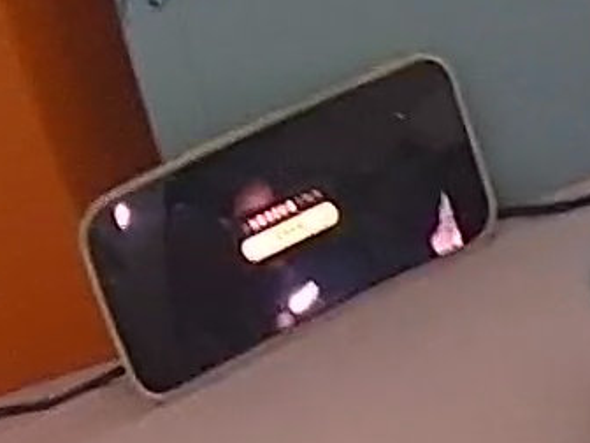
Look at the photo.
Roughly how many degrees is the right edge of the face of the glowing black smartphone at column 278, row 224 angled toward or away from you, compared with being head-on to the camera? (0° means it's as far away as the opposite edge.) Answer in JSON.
{"direction": "away", "degrees": 2}
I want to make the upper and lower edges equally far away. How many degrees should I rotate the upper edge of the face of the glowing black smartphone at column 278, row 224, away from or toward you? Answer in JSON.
{"turn": "away", "degrees": 4}
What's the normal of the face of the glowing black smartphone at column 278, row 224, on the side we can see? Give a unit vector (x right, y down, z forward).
x=0.05, y=0.07, z=-1.00
